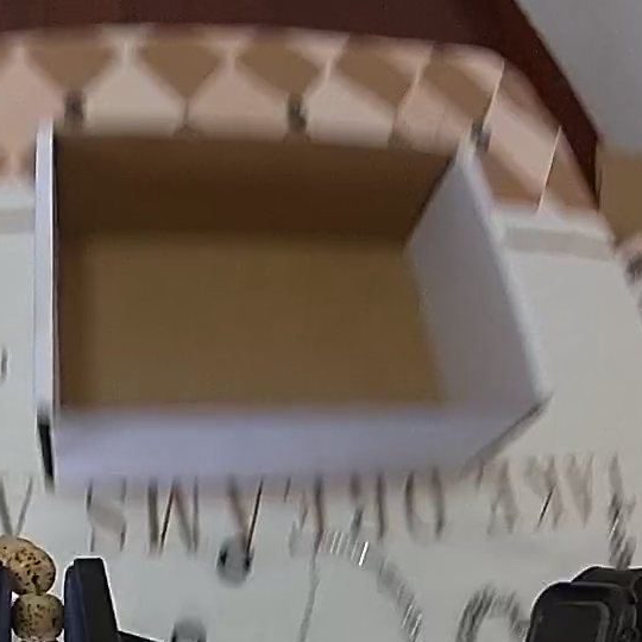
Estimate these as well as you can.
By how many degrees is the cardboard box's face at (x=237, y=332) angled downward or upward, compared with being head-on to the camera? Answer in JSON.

{"direction": "up", "degrees": 29}

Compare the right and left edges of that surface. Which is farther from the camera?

right

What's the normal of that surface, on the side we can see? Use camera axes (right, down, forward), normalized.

x=0.31, y=-0.49, z=-0.81

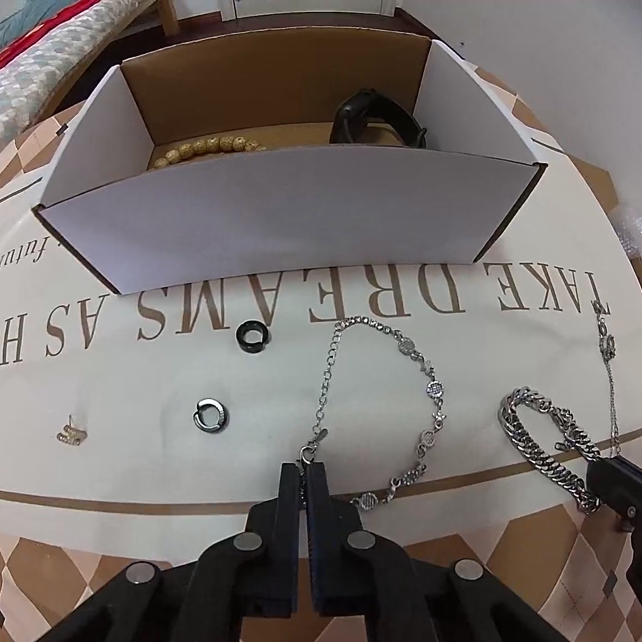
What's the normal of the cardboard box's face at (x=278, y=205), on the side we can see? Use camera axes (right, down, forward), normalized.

x=0.11, y=0.92, z=-0.37

